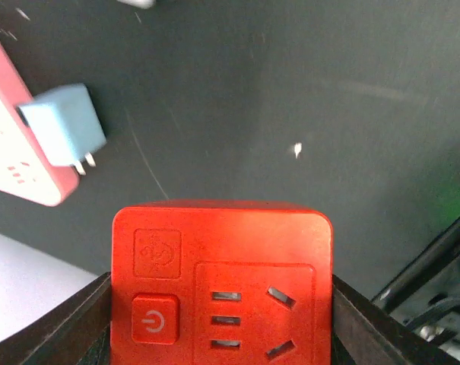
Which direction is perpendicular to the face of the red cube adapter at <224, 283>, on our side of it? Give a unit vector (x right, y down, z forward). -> (-0.03, -0.03, -1.00)
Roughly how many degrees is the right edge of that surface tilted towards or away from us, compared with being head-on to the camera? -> 3 deg towards us.
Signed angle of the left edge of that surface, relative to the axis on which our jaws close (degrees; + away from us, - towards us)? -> 3
